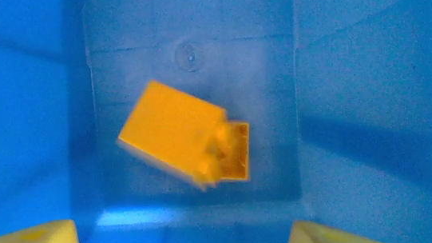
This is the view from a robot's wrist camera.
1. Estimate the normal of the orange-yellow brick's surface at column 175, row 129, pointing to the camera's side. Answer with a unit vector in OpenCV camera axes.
[-0.06, -0.35, -0.94]
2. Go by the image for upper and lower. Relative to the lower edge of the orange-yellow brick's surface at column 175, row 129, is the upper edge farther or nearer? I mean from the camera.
Farther
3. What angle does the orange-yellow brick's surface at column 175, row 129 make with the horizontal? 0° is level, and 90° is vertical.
27°
